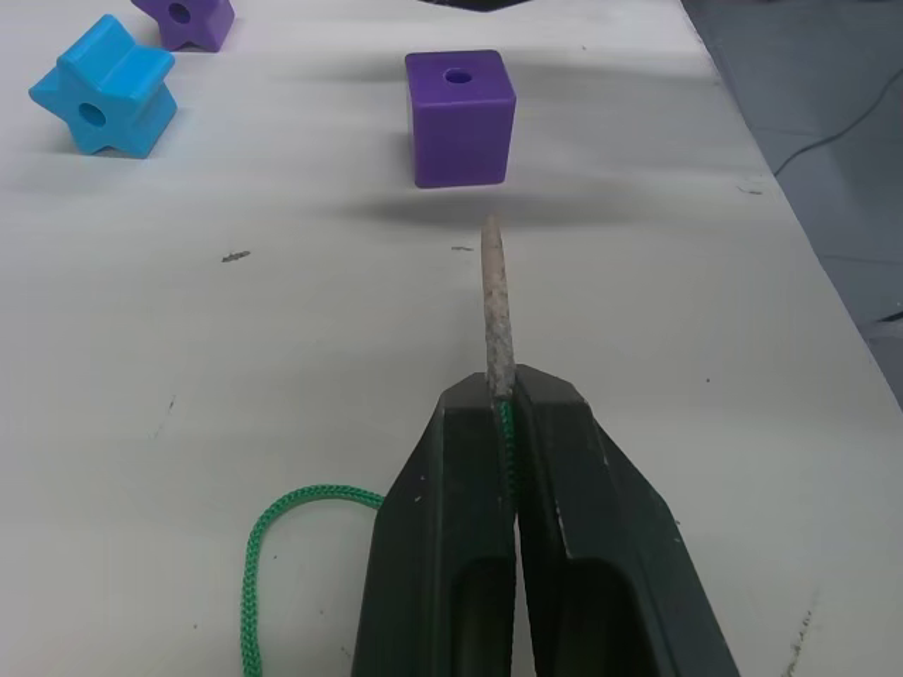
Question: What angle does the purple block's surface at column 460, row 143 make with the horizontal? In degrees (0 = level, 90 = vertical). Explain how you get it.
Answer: Normal (right, down, forward): (0.11, 0.81, -0.58)
Up: (0.01, -0.59, -0.81)
Result: 89°.

